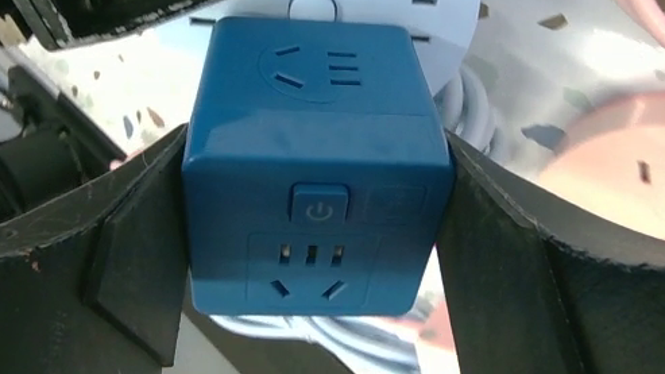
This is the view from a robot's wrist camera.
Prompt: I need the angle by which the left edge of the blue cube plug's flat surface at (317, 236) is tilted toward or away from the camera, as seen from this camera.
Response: 4 degrees toward

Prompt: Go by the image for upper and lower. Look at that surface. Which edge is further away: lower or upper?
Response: lower

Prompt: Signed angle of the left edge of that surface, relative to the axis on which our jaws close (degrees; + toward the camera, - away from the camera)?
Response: 3

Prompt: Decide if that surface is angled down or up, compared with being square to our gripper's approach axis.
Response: up

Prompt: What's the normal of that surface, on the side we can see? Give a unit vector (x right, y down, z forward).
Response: (0.06, 0.69, -0.72)

